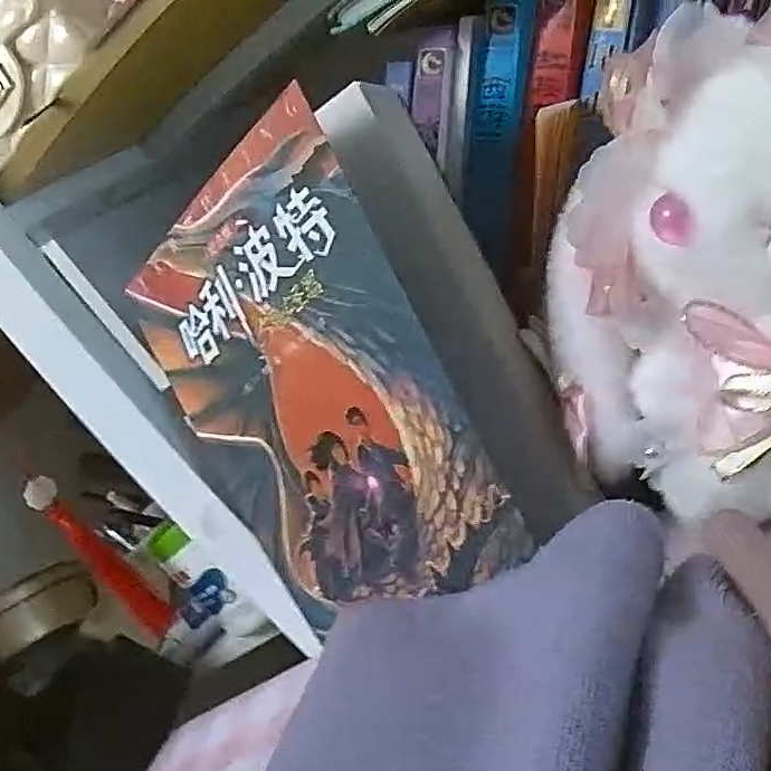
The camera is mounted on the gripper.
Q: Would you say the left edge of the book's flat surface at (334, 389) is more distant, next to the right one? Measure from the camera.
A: Yes.
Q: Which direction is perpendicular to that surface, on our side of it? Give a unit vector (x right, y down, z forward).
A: (-0.66, 0.32, -0.68)
